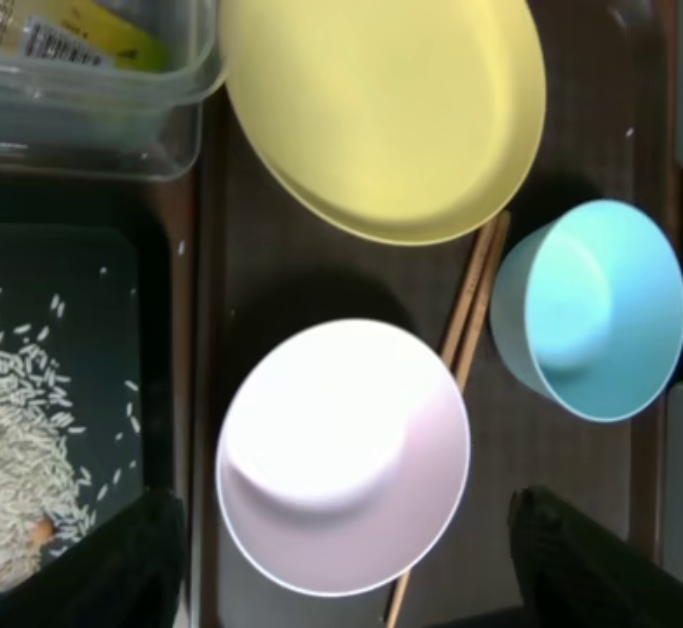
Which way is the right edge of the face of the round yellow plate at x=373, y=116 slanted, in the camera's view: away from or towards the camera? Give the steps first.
Normal (right, down, forward): (0.38, 0.00, -0.93)
Result: away
